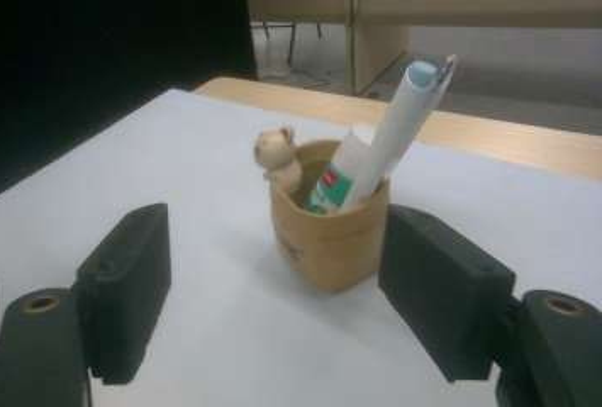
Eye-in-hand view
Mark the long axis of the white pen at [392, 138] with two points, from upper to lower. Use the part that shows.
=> [444, 51] and [347, 214]
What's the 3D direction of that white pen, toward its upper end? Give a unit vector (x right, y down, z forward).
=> [0.26, -0.62, -0.74]
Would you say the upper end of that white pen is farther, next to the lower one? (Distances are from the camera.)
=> No.
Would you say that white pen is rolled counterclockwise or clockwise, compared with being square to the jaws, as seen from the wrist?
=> CW.
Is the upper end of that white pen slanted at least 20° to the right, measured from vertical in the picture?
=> Yes.
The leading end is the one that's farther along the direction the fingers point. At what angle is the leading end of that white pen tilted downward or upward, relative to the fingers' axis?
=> Down by 57°.
